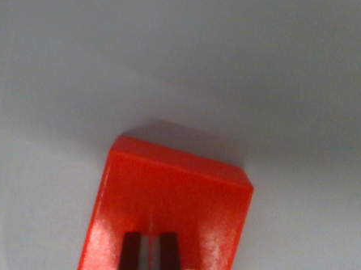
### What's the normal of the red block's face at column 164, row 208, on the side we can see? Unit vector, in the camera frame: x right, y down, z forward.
(0.05, 0.19, -0.98)

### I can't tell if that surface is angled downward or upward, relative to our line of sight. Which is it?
down

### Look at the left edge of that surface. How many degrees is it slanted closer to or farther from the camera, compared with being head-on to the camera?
1° closer

